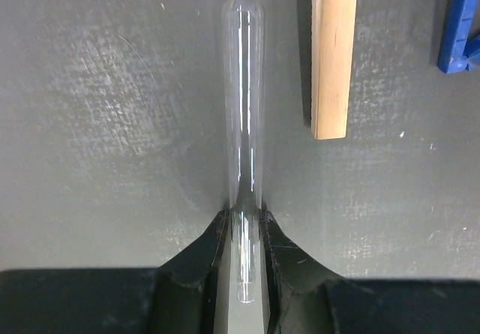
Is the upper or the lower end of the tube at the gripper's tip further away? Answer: Lower.
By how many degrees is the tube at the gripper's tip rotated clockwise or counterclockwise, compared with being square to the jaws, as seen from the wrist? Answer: 0°.
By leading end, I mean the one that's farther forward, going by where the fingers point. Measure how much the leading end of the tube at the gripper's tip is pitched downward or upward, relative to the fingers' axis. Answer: Up by 71°.
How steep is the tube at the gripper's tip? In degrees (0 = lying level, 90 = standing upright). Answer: 1°.
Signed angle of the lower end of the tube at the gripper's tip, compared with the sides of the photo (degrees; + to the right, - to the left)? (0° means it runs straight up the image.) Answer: 1
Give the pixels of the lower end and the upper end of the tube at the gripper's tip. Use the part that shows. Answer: column 246, row 302 and column 242, row 0
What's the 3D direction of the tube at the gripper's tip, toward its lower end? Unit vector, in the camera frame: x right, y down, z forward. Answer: x=0.02, y=0.88, z=0.47
